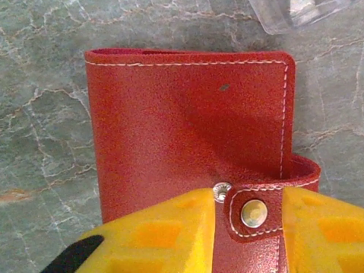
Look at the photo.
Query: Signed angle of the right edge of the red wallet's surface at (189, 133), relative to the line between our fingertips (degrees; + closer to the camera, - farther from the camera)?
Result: -4
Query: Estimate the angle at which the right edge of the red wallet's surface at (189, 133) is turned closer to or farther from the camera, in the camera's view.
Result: 7 deg closer.
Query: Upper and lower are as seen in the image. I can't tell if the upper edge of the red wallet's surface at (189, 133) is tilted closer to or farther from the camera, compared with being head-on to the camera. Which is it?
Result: Closer.
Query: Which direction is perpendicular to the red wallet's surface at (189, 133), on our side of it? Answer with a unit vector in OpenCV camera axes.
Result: [-0.13, 0.40, -0.91]
